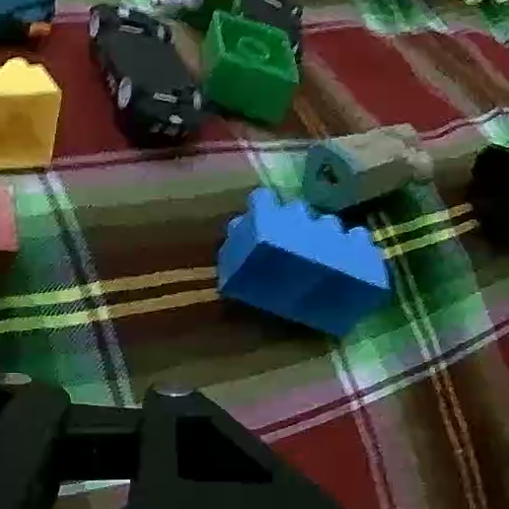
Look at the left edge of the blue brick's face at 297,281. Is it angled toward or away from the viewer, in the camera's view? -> Toward the viewer
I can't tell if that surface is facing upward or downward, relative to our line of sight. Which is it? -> Downward
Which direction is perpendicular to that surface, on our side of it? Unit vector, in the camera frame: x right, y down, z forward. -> (0.08, 0.72, -0.69)
